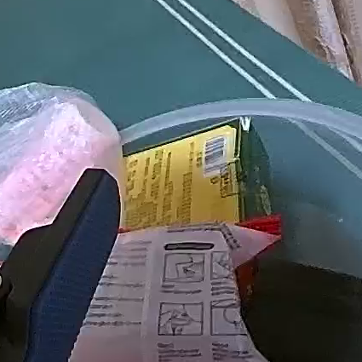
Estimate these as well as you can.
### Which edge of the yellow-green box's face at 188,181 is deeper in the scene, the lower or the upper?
The upper edge.

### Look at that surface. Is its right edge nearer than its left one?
Yes.

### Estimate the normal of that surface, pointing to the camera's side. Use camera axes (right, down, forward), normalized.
[-0.48, -0.58, -0.66]

